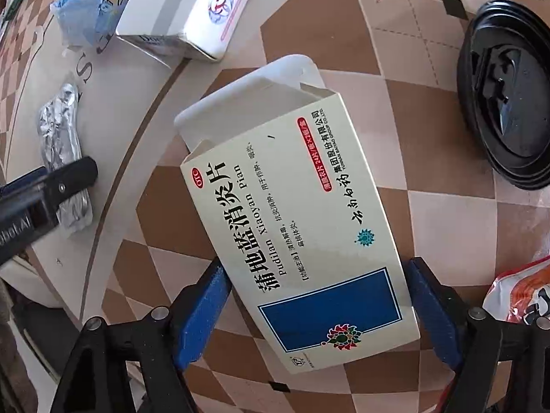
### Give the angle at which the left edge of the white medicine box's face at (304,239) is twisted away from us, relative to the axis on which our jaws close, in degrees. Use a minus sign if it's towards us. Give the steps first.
Normal (right, down, forward): x=-0.21, y=0.20, z=-0.96
Line between the fingertips: x=0.99, y=0.01, z=-0.16
Result: 3

